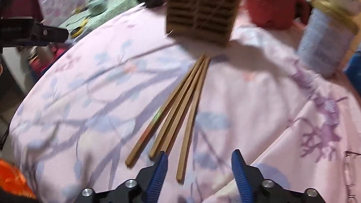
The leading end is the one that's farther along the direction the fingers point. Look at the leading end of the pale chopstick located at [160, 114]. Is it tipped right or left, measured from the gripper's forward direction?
right
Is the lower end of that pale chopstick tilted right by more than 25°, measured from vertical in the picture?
no
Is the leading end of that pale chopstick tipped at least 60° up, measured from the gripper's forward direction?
no
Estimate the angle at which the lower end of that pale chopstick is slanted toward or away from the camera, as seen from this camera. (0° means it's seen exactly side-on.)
31° toward the camera
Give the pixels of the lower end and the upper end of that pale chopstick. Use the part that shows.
[127, 166] and [196, 64]
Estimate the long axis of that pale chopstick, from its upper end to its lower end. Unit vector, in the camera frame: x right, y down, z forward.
(-0.45, 0.69, -0.57)
